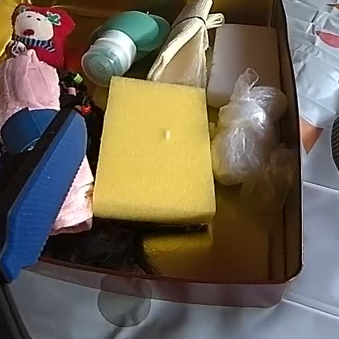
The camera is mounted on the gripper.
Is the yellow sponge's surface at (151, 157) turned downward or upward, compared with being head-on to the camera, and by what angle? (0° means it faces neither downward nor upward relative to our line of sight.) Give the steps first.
Normal (right, down, forward): [0.15, -0.49, -0.86]
Result: 31 degrees up

